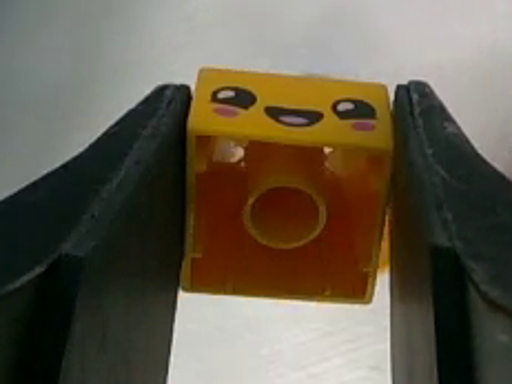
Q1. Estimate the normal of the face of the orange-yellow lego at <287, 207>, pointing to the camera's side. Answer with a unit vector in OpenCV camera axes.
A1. x=-0.06, y=0.53, z=-0.85

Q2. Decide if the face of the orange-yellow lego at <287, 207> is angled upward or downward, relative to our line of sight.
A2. down

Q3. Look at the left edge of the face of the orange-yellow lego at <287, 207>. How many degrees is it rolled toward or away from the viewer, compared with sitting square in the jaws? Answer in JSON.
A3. {"direction": "none", "degrees": 0}

